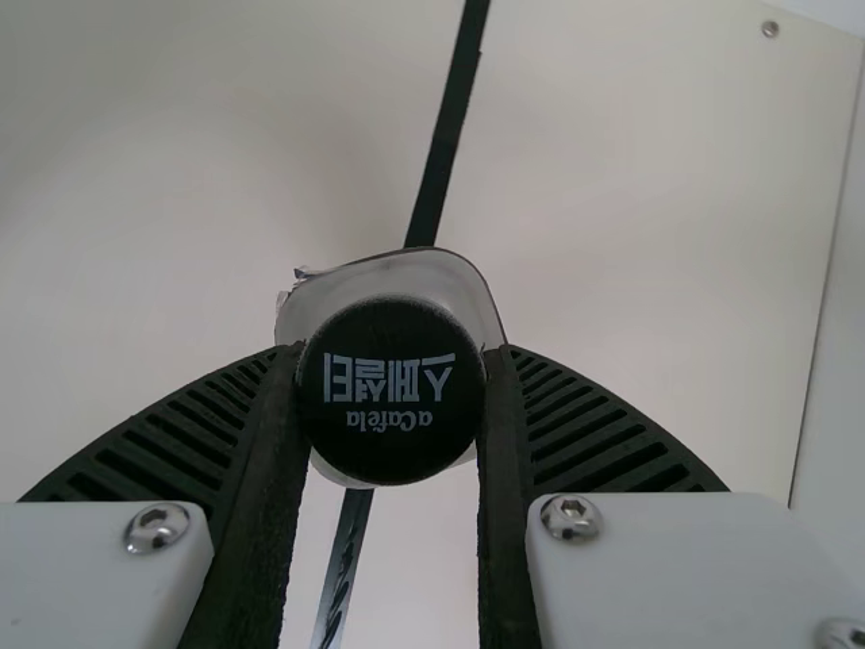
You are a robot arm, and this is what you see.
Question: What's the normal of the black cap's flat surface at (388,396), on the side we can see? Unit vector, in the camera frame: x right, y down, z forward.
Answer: (0.00, 0.08, -1.00)

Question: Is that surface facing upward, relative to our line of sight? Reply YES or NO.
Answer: NO

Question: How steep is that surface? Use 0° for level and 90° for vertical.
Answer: 12 degrees

